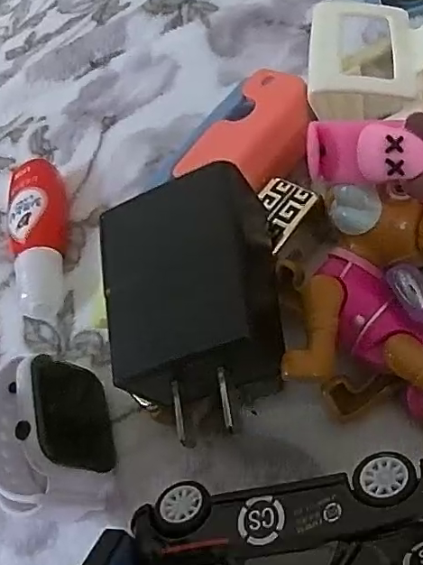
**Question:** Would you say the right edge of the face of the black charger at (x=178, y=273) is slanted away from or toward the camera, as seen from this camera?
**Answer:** Toward the camera

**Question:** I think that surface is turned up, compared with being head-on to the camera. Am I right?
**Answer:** Yes

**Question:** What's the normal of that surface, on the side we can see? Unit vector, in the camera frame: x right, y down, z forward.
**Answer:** x=-0.46, y=-0.40, z=-0.79

